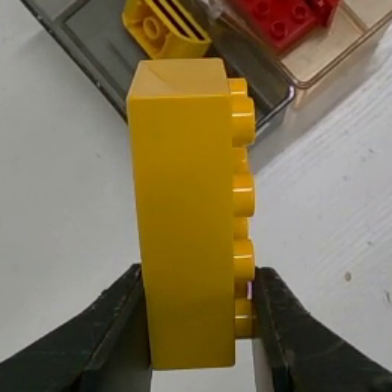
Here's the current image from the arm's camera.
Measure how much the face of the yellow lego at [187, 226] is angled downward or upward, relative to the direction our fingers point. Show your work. Normal (right, down, forward): (-0.06, 0.40, -0.92)
Fingers: (0.03, -0.76, 0.65)
Result: 26° upward
